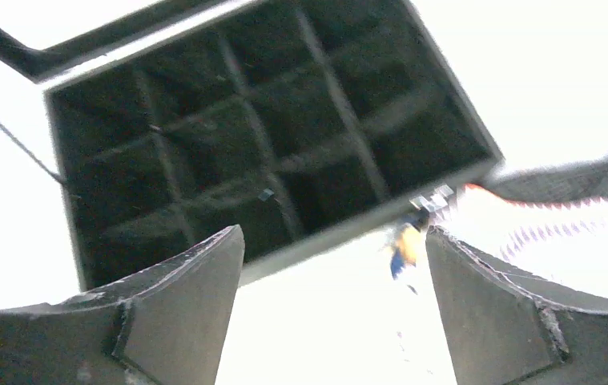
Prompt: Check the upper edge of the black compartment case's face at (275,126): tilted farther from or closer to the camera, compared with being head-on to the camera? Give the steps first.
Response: Normal (right, down, forward): (-0.21, -0.23, -0.95)
Result: farther

